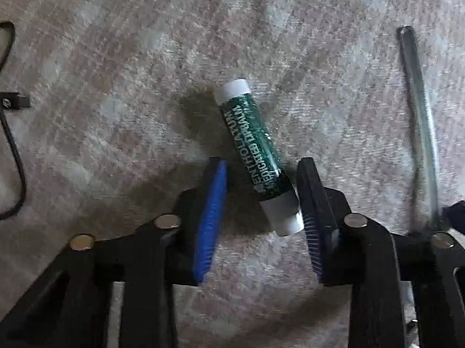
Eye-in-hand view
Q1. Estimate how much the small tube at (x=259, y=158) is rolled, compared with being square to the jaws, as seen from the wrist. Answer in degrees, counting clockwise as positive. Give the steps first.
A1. Ends: upper (x=227, y=82); lower (x=293, y=233)
Axis, lower to upper (right, down, forward): (-0.39, -0.92, -0.07)
Fingers: (0.08, -0.53, 0.84)
Result: -26

